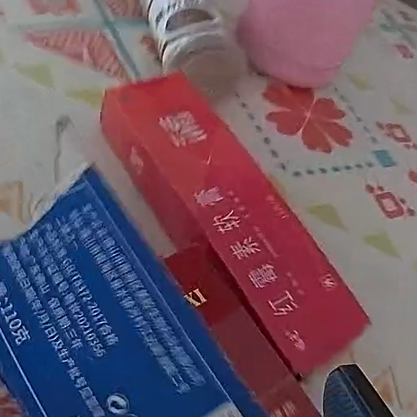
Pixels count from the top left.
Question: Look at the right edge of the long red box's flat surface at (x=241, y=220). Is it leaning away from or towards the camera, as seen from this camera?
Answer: away

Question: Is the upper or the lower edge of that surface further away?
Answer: upper

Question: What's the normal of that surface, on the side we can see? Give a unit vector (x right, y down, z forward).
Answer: (0.26, -0.56, -0.79)

